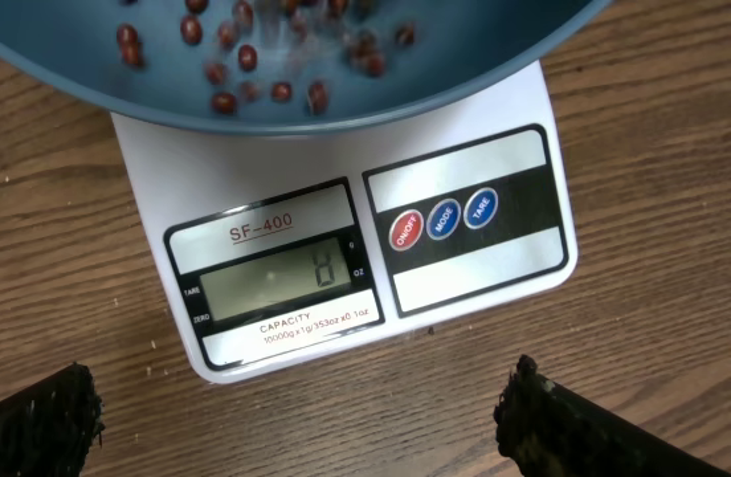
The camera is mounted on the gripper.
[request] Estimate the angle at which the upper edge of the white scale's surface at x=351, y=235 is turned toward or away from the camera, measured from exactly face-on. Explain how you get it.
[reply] Normal (right, down, forward): x=0.19, y=0.13, z=-0.97
Result: toward the camera by 7 degrees
